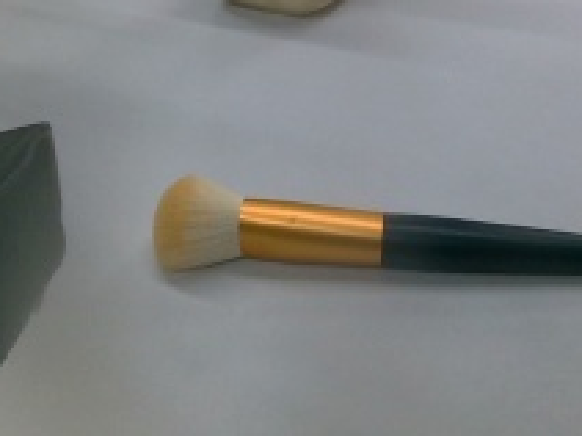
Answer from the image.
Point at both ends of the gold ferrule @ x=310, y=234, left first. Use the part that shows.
x=238, y=228 and x=381, y=239
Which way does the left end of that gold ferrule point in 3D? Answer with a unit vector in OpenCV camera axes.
[-0.99, -0.07, 0.10]
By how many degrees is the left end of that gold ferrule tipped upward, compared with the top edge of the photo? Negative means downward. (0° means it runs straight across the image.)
4
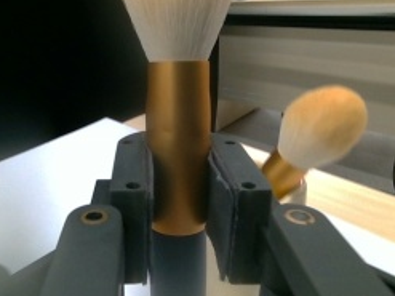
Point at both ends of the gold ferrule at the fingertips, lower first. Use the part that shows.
x=183, y=234 and x=176, y=62
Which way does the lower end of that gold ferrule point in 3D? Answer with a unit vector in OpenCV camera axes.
[0.02, 0.95, 0.30]
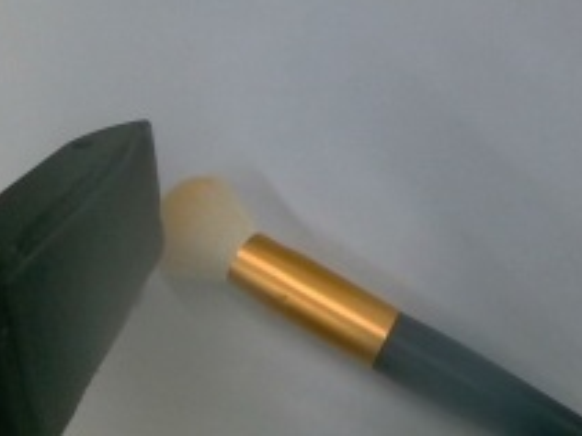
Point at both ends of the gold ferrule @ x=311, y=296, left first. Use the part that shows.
x=238, y=252 and x=384, y=340
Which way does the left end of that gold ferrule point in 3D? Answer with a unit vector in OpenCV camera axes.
[-0.85, -0.50, 0.20]
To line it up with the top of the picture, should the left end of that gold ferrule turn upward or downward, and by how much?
turn it down by 31°
